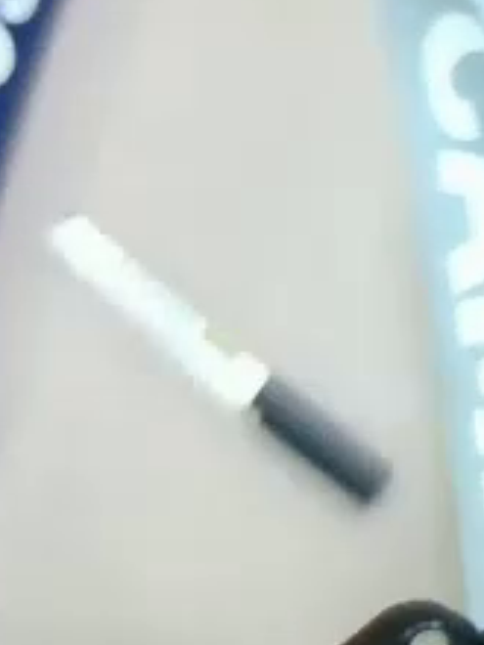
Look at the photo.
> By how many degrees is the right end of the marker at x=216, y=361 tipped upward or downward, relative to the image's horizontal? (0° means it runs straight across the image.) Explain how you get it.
Ends: right x=383, y=488; left x=54, y=226
Result: 38 degrees down
